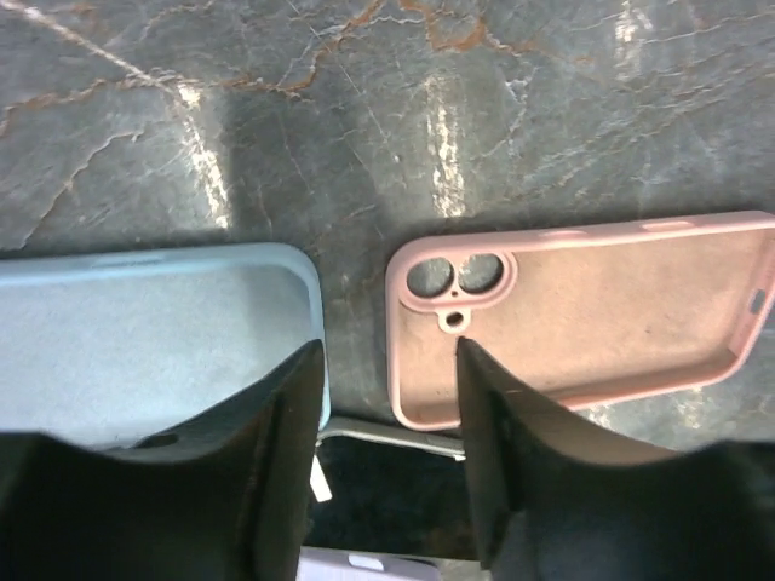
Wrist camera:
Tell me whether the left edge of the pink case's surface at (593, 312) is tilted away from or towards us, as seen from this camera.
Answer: Towards.
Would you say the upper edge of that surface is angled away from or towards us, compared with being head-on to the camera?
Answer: Towards.
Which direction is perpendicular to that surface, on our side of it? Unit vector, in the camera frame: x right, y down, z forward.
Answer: [0.18, 0.47, -0.87]
